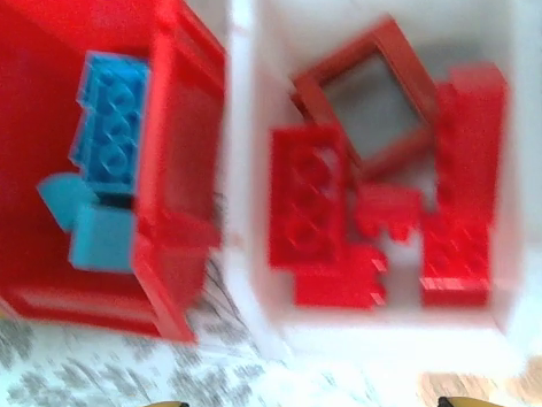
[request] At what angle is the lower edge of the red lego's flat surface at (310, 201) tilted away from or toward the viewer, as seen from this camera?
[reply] 9 deg toward.
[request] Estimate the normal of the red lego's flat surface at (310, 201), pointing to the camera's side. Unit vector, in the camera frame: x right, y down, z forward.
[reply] [-0.14, -0.16, -0.98]
